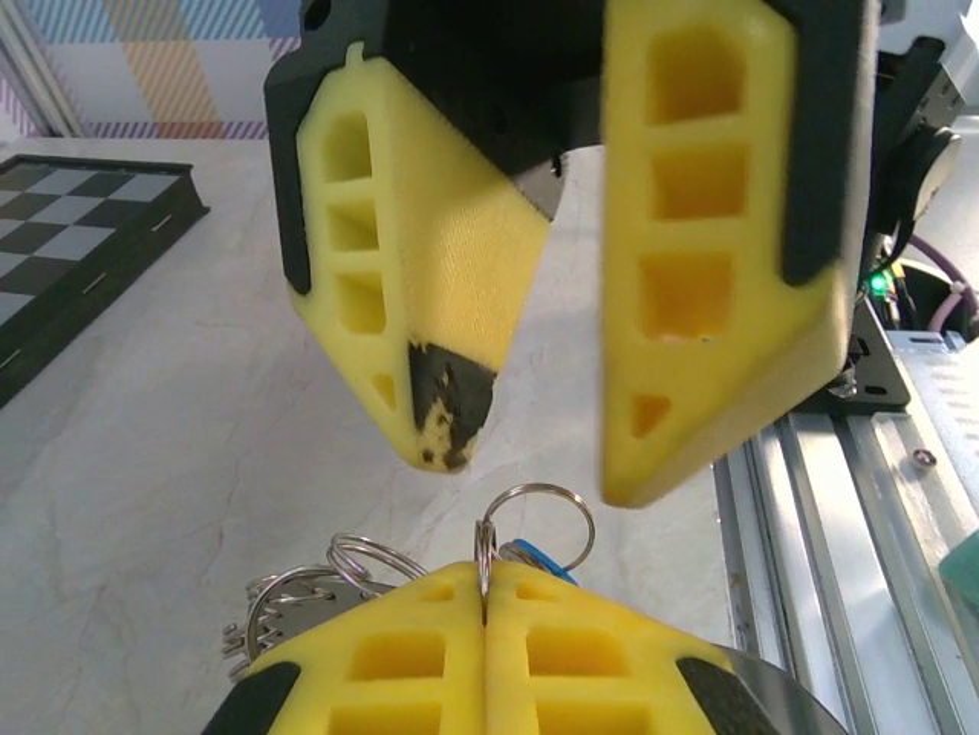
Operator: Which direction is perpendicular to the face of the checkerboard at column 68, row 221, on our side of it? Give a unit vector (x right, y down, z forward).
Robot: (-0.04, -0.71, -0.70)
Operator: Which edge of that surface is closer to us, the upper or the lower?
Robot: lower
